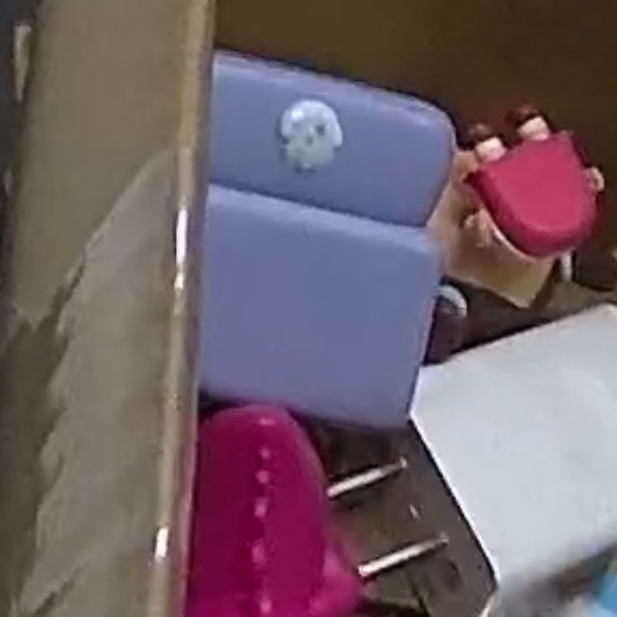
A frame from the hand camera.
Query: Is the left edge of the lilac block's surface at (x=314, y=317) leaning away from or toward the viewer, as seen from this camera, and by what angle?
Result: 18 deg toward
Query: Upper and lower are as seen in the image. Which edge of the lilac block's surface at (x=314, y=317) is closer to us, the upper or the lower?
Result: Upper
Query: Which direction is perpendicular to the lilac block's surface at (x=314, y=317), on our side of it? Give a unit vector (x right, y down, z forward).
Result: (0.30, 0.14, -0.94)
